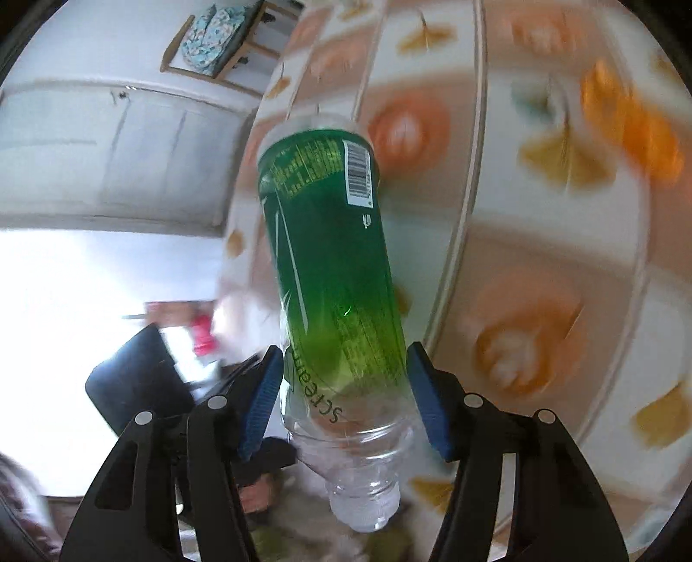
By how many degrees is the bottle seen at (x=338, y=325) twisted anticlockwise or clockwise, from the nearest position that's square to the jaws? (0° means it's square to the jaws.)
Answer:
anticlockwise by 9°
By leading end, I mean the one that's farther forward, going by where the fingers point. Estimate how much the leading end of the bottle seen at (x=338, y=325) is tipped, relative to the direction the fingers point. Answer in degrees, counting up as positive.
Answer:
71
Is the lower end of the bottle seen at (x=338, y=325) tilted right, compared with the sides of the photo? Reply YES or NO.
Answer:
YES
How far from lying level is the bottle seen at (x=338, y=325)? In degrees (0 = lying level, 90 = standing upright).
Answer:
4°
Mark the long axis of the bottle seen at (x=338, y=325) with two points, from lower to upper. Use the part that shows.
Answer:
(x=370, y=531) and (x=309, y=115)
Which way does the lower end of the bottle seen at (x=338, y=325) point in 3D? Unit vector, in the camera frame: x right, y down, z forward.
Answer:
x=0.14, y=0.99, z=-0.09
